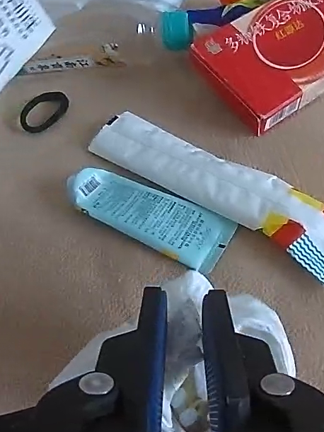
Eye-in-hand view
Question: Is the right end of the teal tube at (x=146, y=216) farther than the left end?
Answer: no

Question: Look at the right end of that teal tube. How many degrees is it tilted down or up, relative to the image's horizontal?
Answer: 25° down

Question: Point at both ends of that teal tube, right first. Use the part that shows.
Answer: (x=225, y=253) and (x=68, y=178)

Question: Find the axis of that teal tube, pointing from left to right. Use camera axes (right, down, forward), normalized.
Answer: x=0.84, y=0.39, z=-0.38

